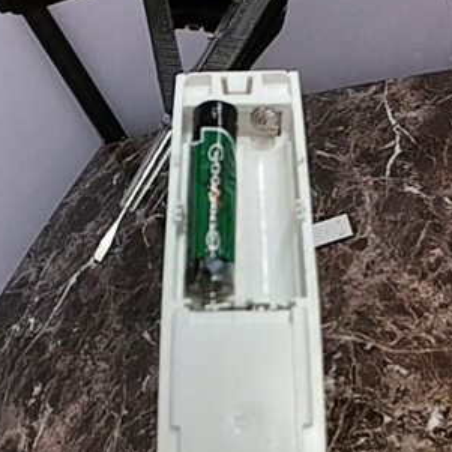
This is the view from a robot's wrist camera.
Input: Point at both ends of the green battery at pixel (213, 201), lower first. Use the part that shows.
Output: (211, 300) and (215, 101)
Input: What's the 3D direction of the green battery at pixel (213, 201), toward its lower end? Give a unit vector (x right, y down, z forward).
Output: [0.00, 0.88, -0.47]
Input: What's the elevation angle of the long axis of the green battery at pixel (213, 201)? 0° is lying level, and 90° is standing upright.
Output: 21°
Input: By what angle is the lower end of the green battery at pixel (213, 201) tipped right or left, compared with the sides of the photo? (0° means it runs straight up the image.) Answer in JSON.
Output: {"direction": "left", "degrees": 1}
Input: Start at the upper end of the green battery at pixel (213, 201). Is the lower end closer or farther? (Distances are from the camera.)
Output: Closer
